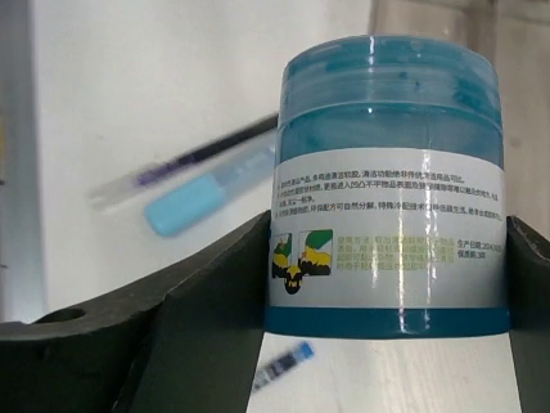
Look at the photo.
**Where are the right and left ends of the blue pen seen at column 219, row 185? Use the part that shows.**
column 281, row 146 and column 151, row 227

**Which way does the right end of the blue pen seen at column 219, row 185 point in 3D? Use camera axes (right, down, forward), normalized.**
x=0.82, y=-0.56, z=0.13

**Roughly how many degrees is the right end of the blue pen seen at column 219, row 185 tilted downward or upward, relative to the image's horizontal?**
32 deg up

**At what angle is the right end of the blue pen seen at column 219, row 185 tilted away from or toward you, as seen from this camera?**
4 deg away

